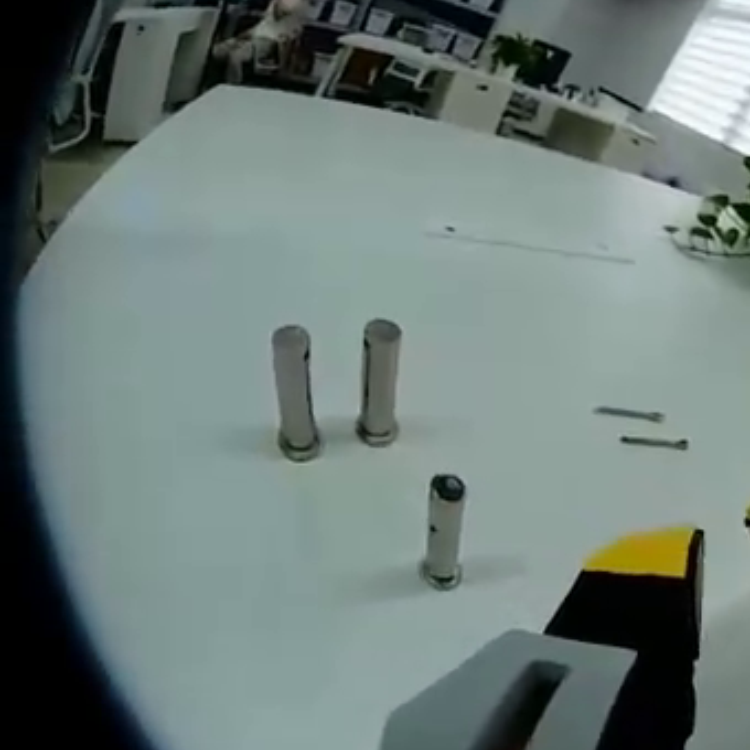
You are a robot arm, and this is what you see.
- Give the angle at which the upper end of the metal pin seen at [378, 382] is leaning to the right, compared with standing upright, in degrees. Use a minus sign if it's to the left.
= 0
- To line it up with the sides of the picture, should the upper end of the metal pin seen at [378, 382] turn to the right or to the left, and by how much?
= turn it 3 degrees to the left
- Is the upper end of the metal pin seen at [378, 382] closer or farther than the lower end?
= closer
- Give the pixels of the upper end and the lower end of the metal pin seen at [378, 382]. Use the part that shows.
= [383, 320] and [378, 445]
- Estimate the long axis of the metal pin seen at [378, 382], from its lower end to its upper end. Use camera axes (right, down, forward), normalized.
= [0.06, -0.78, -0.62]
